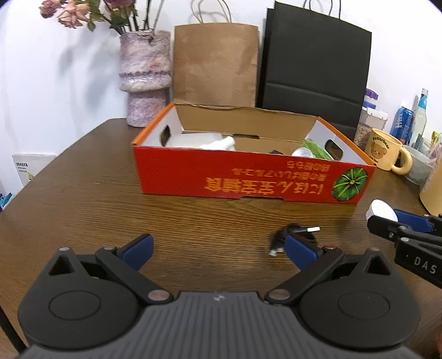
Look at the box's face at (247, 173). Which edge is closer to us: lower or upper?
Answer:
The upper edge
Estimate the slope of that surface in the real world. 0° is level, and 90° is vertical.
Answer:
87°
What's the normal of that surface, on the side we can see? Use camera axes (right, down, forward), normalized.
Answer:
x=0.00, y=0.60, z=-0.80
